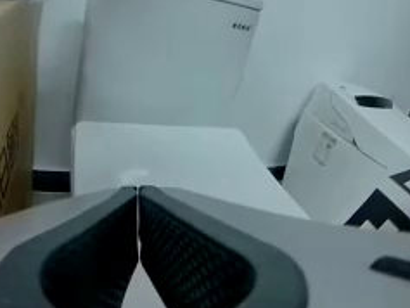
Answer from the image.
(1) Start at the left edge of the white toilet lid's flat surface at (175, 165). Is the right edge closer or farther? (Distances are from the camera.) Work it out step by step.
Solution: Normal (right, down, forward): [0.35, -0.70, -0.62]
Result: farther
